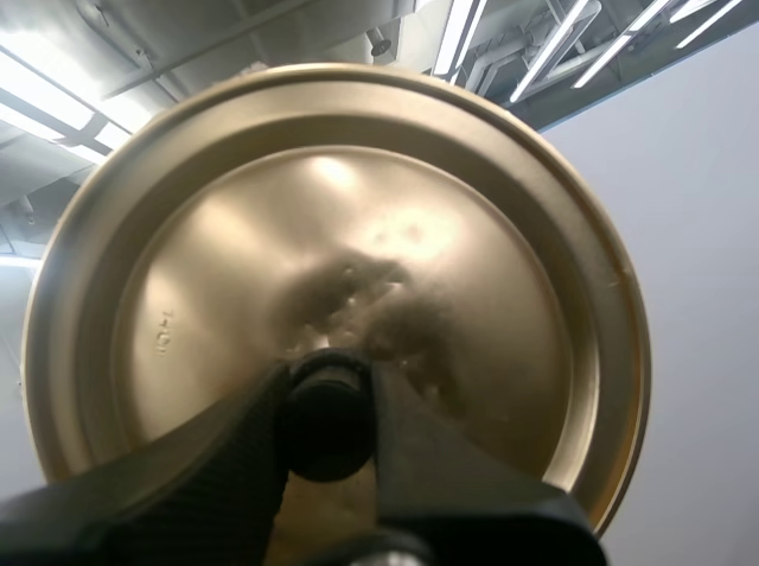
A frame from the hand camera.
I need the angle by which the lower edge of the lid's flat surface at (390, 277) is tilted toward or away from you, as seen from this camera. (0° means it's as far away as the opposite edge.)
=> 3 degrees away from me.
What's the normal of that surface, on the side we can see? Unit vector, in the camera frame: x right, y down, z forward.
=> (-0.01, 0.07, -1.00)
